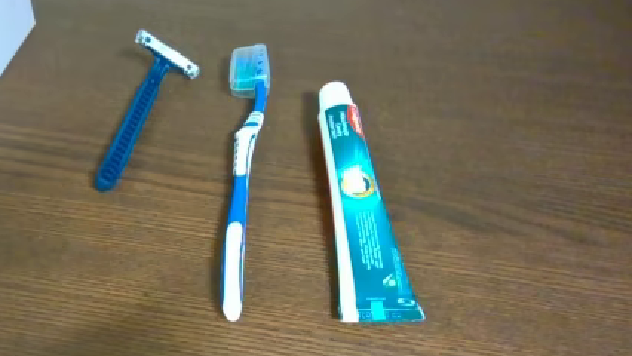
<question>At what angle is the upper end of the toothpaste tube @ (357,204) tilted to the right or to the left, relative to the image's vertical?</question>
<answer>12° left</answer>
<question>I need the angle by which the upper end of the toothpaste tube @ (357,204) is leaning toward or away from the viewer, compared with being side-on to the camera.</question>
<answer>33° away</answer>
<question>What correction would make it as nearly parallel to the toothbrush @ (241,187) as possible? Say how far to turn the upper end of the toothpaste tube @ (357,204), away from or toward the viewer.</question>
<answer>turn it 9° away from the viewer</answer>
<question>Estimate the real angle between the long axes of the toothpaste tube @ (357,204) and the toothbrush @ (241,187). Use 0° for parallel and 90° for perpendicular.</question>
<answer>11°</answer>
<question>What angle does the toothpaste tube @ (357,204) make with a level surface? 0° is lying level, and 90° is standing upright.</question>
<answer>6°</answer>
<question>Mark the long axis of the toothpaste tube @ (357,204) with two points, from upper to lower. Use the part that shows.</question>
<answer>(332,82) and (382,325)</answer>
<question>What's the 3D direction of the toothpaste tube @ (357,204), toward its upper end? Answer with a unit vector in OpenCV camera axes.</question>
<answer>(-0.14, -0.81, 0.57)</answer>
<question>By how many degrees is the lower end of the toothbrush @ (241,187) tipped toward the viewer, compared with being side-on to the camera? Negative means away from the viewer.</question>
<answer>46</answer>
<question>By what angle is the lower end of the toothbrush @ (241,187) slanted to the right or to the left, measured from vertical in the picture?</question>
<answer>7° left</answer>
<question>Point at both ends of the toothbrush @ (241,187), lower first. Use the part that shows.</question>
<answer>(225,320) and (258,45)</answer>
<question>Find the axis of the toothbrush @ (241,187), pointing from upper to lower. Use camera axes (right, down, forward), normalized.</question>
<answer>(0.01, 0.72, -0.69)</answer>
